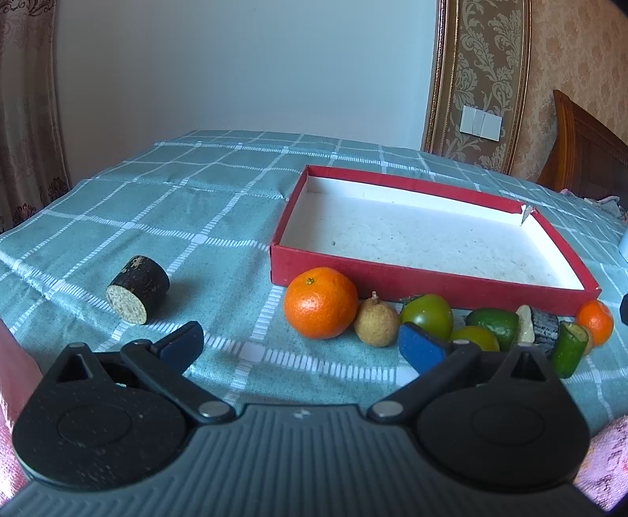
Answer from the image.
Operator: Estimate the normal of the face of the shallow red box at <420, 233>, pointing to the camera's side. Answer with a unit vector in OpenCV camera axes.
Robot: x=0.09, y=-0.79, z=-0.60
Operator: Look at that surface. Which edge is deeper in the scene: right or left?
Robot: The right edge
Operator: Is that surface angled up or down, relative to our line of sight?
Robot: Up
